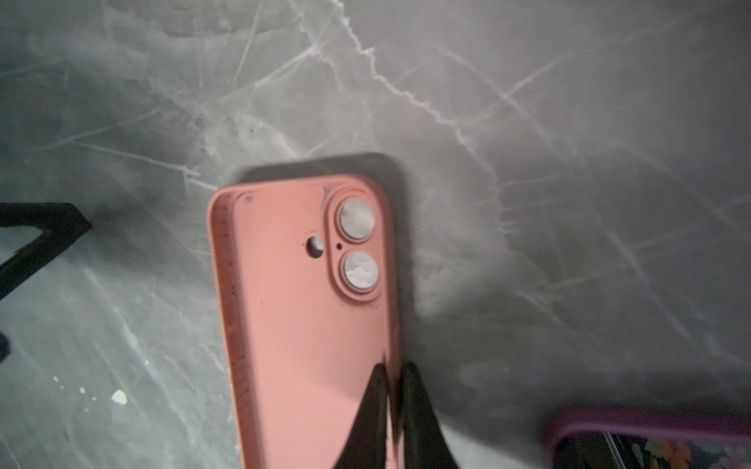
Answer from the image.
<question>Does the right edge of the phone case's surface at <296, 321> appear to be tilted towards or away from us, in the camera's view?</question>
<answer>towards us</answer>
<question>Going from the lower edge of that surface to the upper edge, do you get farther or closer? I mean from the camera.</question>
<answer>closer</answer>
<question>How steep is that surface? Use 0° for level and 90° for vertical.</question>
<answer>3°</answer>
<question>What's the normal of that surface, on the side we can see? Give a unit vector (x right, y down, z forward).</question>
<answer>x=-0.33, y=0.20, z=-0.92</answer>
